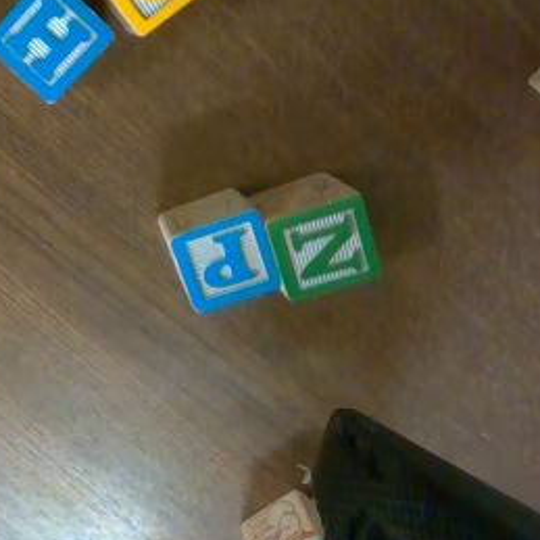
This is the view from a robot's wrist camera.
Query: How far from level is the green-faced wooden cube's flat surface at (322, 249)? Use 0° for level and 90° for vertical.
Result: 2°
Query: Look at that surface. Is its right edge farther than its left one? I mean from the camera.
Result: yes
